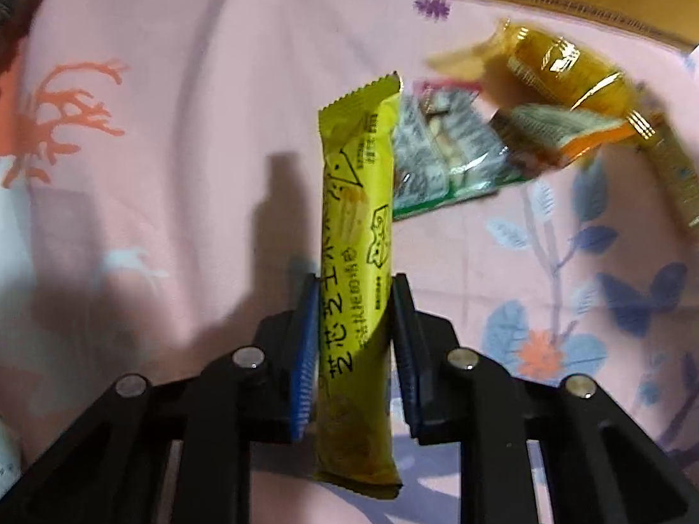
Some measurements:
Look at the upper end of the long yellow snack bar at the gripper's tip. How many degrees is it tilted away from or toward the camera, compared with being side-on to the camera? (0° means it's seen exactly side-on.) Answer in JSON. {"direction": "none", "degrees": 0}
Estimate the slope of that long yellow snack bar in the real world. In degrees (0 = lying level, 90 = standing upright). 8°.
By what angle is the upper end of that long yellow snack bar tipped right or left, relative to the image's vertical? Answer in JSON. {"direction": "right", "degrees": 1}
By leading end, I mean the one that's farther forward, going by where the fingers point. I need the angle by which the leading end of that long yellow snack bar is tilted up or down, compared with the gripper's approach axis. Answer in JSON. {"direction": "up", "degrees": 60}
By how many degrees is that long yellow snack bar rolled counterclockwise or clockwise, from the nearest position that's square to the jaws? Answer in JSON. {"direction": "clockwise", "degrees": 1}
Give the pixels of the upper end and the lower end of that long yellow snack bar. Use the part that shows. <360, 74> and <351, 498>
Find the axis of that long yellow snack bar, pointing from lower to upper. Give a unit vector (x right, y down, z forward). x=0.02, y=-1.00, z=0.07
